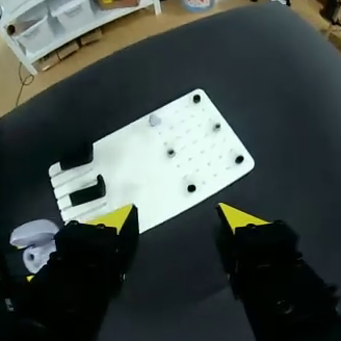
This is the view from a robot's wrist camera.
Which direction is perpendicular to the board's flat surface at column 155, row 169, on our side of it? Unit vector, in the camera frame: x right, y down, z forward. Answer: [-0.10, -0.26, -0.96]
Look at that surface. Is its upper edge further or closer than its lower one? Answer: Further.
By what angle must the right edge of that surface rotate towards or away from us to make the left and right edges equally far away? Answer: Turn it 10 deg away from us.
